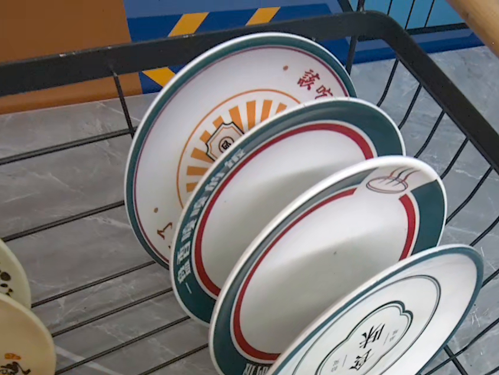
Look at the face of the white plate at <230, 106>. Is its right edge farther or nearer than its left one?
farther

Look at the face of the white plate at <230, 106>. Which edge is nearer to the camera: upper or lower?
upper

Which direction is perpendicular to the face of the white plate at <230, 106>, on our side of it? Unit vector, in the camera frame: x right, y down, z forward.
[0.42, 0.60, -0.68]

